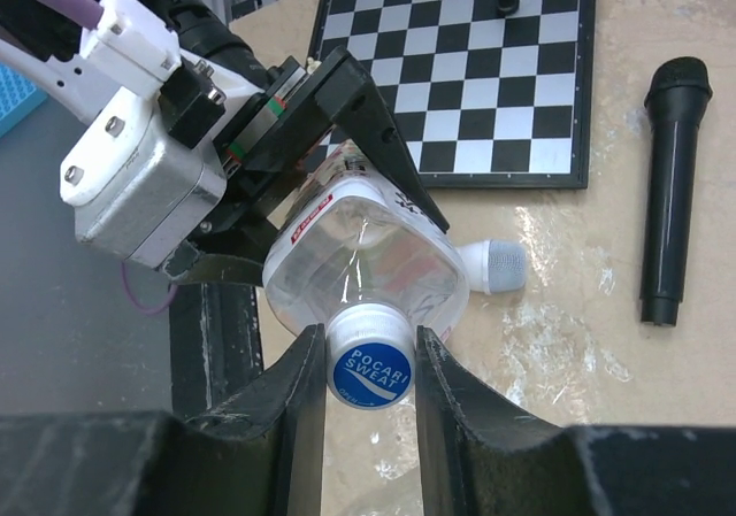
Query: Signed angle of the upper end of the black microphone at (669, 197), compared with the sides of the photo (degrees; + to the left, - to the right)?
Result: -5
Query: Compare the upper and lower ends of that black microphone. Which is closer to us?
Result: lower
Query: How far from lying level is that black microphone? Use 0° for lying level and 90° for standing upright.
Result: 4°
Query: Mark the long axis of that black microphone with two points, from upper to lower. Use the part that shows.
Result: (681, 57) and (658, 324)
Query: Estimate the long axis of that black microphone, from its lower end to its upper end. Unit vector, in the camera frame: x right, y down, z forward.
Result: (0.18, -0.97, 0.19)
